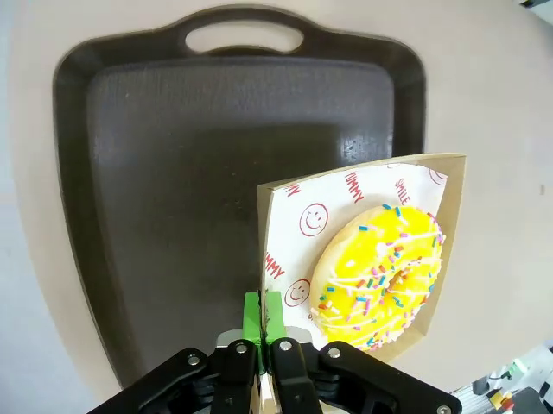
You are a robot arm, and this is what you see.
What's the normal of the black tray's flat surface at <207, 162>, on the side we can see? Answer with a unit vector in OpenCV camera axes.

(0.17, 0.28, -0.95)

